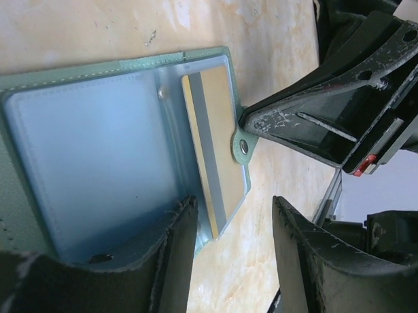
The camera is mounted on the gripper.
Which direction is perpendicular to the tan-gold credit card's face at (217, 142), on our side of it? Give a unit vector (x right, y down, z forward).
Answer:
x=0.87, y=-0.02, z=-0.50
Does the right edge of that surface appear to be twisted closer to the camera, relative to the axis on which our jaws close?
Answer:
No.
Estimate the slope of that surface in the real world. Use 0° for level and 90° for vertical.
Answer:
1 degree.
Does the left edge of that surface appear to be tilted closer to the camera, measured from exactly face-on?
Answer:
Yes.
